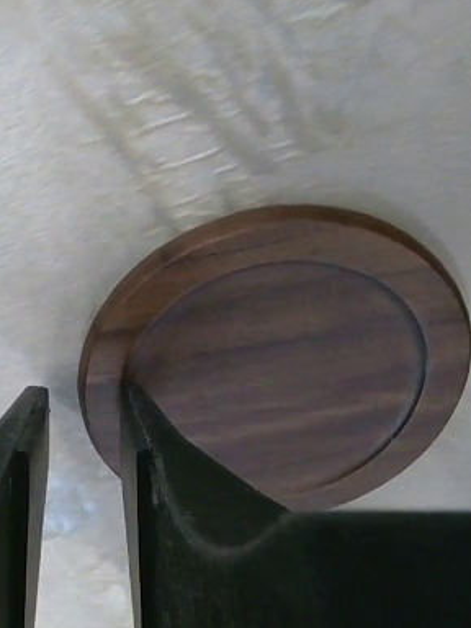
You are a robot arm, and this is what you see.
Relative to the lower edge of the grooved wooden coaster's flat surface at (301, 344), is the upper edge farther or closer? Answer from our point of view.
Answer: Closer.
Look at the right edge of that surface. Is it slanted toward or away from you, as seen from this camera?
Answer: Away from me.
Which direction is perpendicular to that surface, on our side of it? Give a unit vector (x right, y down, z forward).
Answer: [0.17, 0.51, -0.85]
